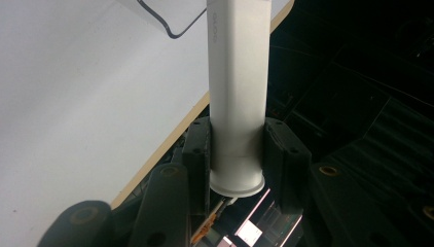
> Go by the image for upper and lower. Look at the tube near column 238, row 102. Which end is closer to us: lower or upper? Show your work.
Ends: upper column 241, row 0; lower column 235, row 198
Axis, lower to upper (right, down, forward): [0.01, -0.97, -0.24]
Result: the upper end
